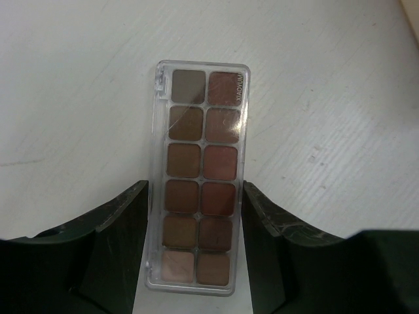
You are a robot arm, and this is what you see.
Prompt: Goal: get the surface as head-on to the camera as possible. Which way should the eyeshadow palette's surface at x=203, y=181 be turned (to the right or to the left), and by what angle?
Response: Turn it 1 degree right.

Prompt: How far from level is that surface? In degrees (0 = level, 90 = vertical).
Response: 3 degrees.

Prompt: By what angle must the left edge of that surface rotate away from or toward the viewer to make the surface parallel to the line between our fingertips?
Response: 0 degrees.

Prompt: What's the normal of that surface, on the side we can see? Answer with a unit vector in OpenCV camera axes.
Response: (0.00, 0.00, -1.00)

